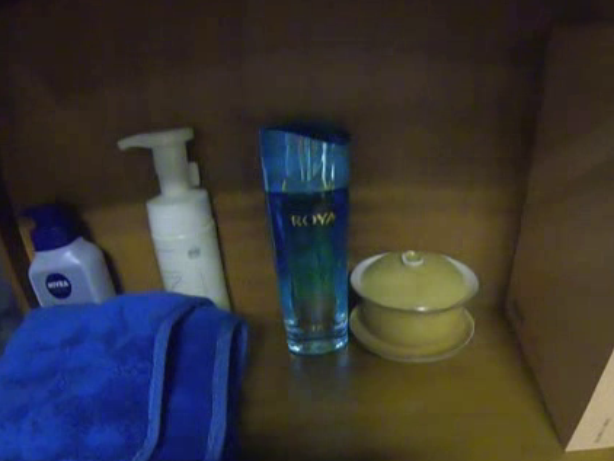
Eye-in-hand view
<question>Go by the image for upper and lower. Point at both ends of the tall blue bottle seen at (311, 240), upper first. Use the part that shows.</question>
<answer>(306, 124) and (319, 355)</answer>
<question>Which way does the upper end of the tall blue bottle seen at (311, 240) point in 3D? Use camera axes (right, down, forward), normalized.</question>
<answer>x=-0.06, y=-0.90, z=-0.43</answer>
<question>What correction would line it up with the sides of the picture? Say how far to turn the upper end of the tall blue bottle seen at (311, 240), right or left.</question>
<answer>turn it 3 deg right</answer>
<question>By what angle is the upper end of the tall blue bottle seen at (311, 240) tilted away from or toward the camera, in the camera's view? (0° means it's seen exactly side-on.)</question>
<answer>29 deg toward the camera</answer>
